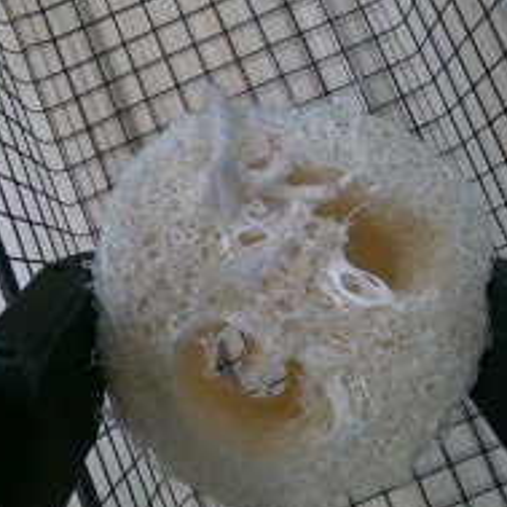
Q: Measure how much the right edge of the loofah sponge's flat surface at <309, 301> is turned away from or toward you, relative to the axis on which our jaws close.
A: 5° away
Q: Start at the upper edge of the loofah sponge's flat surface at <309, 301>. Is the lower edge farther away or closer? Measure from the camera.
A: farther away
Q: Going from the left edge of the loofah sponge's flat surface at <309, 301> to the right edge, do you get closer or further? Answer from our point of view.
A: further
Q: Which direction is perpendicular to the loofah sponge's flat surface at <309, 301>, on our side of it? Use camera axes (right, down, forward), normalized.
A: [0.13, 0.09, -0.99]
